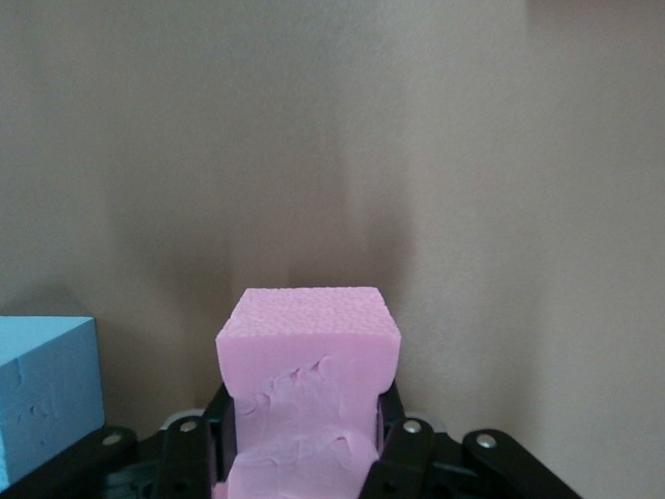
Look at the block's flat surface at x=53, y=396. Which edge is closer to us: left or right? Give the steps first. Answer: Normal (right, down, forward): x=1.00, y=-0.02, z=-0.04
Result: Left.
